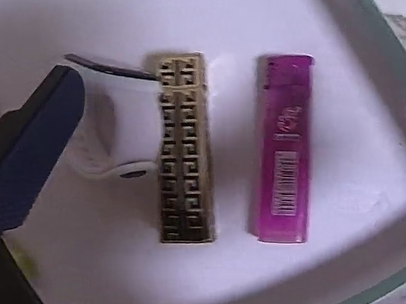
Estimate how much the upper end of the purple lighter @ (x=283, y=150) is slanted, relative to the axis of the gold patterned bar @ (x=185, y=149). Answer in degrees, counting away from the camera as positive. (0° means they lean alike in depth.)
2
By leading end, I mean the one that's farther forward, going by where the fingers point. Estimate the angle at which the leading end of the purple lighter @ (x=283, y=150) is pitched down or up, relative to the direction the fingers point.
Up by 40°
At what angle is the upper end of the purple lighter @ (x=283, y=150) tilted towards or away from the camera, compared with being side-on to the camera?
Away by 7°
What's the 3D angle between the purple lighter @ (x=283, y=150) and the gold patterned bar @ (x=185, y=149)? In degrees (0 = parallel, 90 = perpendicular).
7°
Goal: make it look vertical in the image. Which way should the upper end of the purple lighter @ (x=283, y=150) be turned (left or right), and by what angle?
Turn it left by 1°
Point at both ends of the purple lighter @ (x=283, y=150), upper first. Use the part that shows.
(x=284, y=54) and (x=281, y=244)
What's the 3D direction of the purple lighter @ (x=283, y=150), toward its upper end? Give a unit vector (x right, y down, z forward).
[0.08, -0.99, 0.11]
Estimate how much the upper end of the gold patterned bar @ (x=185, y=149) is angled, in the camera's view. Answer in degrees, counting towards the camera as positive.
-7
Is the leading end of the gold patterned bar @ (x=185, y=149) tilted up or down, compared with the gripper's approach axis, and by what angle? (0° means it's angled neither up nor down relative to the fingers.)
Up by 40°
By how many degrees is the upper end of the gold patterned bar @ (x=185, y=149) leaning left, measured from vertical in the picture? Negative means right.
3
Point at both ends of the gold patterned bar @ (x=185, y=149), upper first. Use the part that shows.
(x=181, y=53) and (x=191, y=244)
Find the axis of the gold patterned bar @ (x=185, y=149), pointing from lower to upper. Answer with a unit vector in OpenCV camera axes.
[-0.05, -0.99, 0.11]
